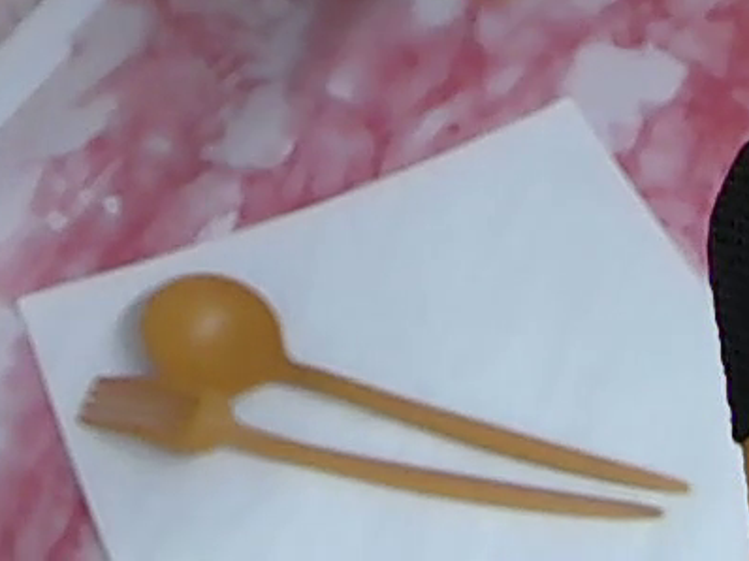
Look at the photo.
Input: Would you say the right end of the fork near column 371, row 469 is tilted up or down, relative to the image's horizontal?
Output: Down.
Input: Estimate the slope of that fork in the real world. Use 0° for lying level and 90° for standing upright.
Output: 4 degrees.
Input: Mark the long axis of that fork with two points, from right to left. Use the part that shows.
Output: column 658, row 515 and column 87, row 392
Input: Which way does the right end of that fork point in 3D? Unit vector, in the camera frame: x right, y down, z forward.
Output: [0.97, 0.26, -0.02]
